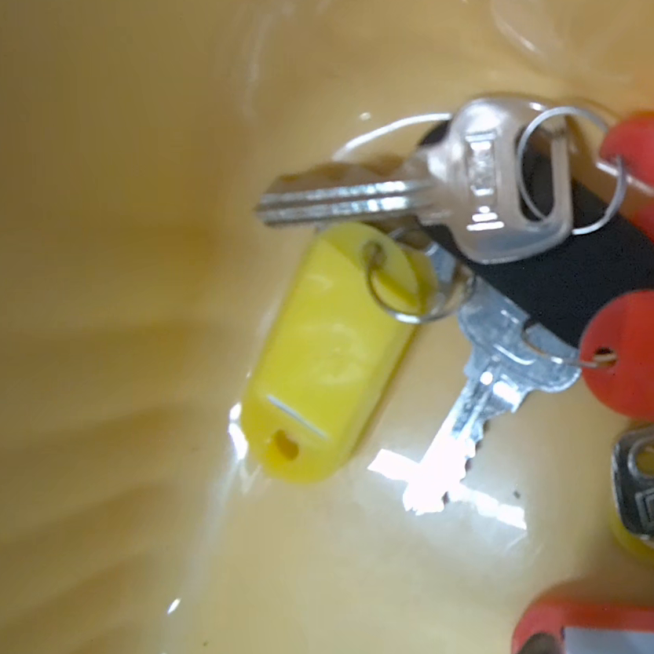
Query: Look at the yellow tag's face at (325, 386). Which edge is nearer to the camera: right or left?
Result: The right edge
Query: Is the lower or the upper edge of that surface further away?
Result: The lower edge
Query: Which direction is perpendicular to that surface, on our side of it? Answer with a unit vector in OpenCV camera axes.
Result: [-0.46, 0.24, -0.86]
